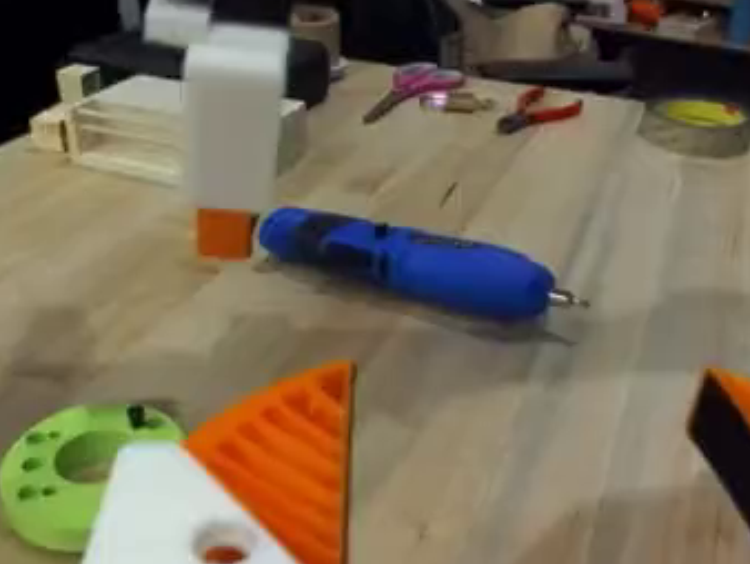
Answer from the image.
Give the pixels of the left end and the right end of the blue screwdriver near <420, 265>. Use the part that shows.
<261, 222> and <585, 308>
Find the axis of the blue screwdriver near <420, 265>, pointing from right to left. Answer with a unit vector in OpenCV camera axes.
x=-0.89, y=-0.25, z=0.38
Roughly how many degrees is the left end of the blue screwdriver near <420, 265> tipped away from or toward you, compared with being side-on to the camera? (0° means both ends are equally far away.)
20° away
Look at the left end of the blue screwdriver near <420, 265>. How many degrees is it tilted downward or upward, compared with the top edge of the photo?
15° up
